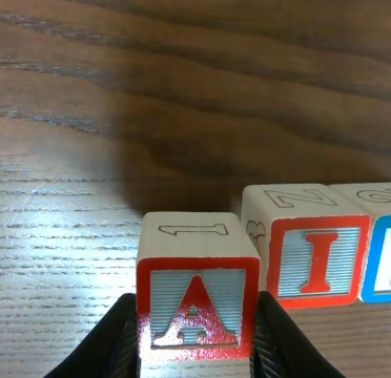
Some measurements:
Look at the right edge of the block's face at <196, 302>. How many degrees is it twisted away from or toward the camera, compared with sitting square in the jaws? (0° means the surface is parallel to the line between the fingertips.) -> Away from the camera by 6°.
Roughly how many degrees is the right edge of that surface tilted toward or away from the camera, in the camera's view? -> Away from the camera by 7°.
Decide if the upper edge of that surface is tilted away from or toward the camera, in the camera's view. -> Toward the camera.
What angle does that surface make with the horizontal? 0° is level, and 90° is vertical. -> 7°.
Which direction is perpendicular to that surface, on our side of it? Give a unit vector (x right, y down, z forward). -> [0.11, 0.19, -0.98]
